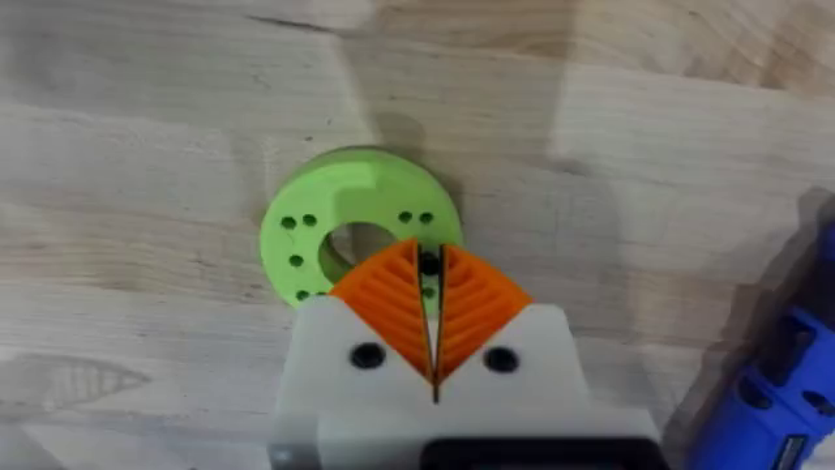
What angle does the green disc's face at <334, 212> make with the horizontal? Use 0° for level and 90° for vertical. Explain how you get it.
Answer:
Normal (right, down, forward): x=-0.02, y=0.50, z=-0.86
Up: x=-0.01, y=0.51, z=-0.86
Result: 1°.
